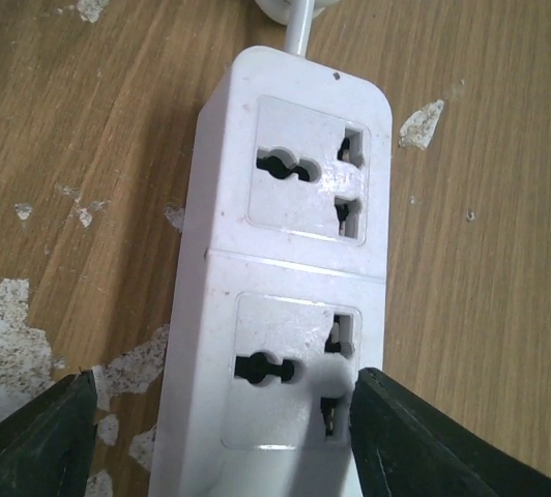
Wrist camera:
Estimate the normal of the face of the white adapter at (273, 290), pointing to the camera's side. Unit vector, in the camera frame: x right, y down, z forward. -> (0.42, -0.14, -0.90)
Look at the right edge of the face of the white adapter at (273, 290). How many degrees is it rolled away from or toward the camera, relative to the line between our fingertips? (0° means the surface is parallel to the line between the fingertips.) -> 18 degrees away.
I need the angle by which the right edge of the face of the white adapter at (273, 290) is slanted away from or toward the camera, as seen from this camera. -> 25 degrees away.
